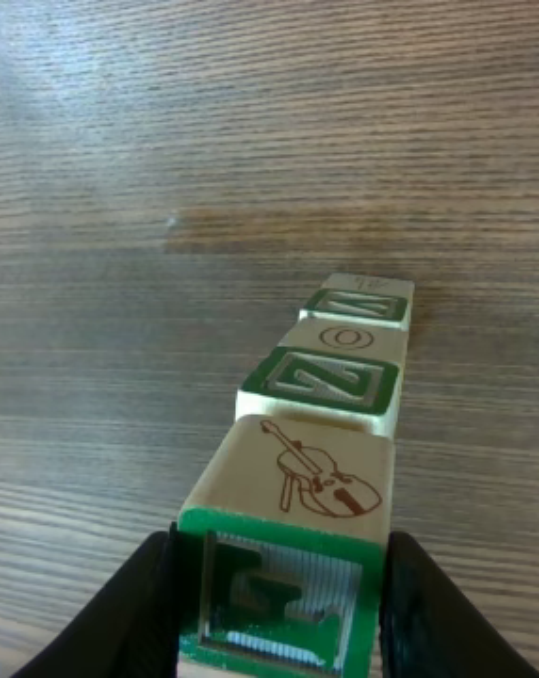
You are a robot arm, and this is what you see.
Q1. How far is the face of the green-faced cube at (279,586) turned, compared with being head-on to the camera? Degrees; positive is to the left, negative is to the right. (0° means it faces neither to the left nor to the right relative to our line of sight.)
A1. 15

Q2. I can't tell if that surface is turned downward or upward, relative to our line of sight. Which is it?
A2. Down

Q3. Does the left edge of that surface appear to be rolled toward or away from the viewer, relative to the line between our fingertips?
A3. Away

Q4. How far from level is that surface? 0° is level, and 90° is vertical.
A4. 9 degrees

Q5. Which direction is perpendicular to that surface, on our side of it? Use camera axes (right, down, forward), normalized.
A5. (-0.23, 0.15, -0.96)

